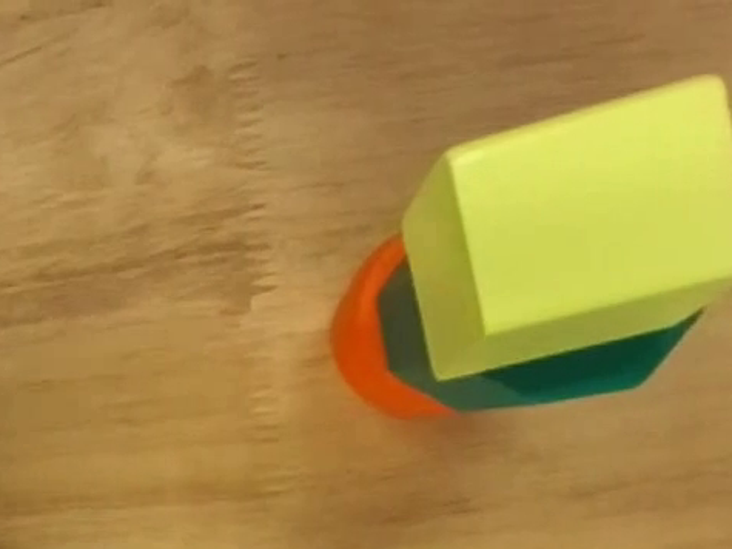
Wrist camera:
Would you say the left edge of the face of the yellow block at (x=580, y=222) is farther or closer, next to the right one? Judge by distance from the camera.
Closer

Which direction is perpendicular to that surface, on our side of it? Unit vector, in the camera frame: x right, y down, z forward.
x=0.19, y=-0.11, z=-0.98

